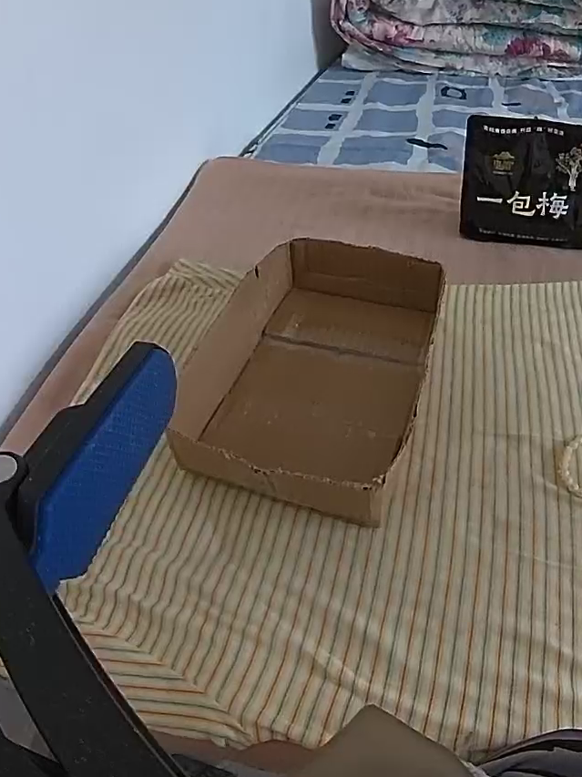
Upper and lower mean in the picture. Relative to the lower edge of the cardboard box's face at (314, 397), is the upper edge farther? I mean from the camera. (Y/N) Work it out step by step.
Normal (right, down, forward): [-0.10, -0.66, -0.74]
Result: Y
